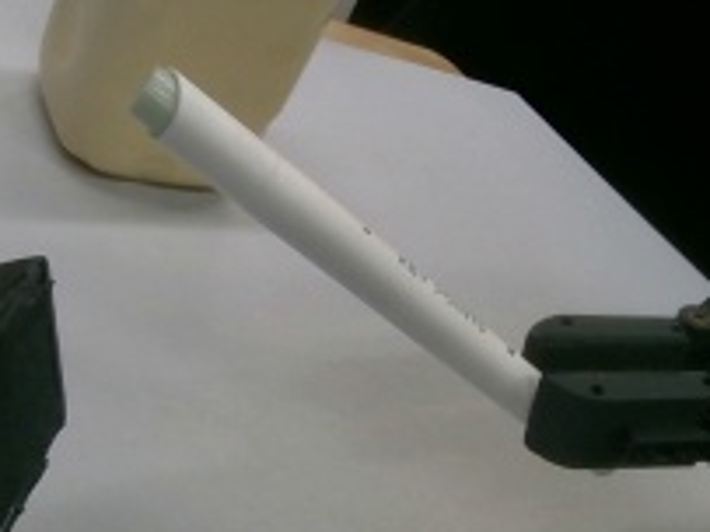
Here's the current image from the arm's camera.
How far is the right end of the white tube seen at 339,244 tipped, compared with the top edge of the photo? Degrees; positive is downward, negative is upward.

39

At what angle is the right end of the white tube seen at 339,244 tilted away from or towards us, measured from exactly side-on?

29° away

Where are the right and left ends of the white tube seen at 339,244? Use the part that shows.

538,403 and 142,88

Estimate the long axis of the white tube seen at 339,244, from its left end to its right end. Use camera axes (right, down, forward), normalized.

[0.69, 0.55, 0.47]

